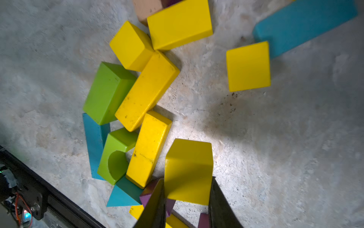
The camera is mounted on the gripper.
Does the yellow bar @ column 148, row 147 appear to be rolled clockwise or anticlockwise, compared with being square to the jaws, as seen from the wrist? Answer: Clockwise.
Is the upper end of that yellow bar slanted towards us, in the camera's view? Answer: Yes.
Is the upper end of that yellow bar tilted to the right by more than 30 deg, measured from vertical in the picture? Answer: No.
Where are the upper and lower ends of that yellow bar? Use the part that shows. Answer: column 159, row 113 and column 134, row 186
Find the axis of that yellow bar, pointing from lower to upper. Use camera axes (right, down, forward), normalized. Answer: (0.38, -0.89, -0.27)
